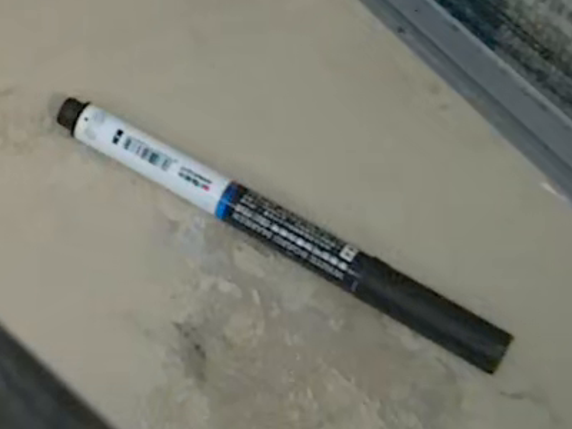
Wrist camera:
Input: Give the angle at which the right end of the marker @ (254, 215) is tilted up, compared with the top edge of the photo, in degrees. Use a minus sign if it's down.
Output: -29
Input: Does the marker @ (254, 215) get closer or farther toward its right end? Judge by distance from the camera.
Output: Closer
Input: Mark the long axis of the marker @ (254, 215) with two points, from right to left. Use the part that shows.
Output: (505, 354) and (60, 107)
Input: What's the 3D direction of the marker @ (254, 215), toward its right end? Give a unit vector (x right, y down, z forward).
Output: [0.88, 0.46, -0.12]
